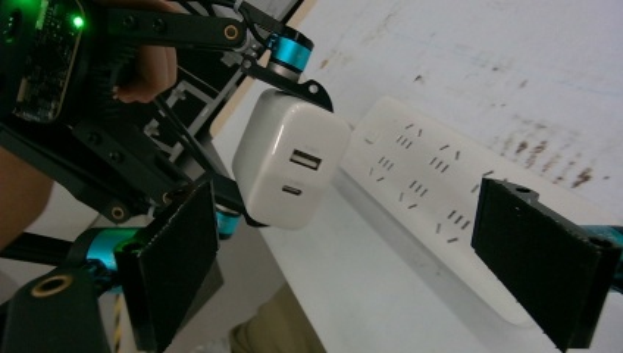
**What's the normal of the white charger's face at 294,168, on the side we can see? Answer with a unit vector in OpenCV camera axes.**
[0.26, 0.37, -0.89]

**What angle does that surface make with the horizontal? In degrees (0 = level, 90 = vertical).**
72 degrees

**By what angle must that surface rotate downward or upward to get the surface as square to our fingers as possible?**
Turn it 5 degrees up

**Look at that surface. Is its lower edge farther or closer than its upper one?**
Farther

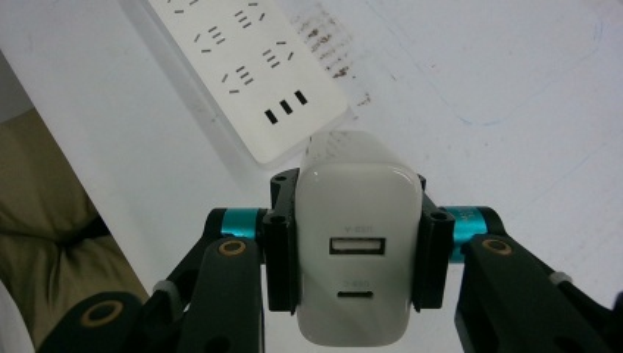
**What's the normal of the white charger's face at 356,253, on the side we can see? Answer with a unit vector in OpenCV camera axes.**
[-0.01, 0.29, -0.96]

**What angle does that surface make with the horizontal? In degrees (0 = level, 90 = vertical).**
25 degrees

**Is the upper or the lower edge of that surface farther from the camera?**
Lower

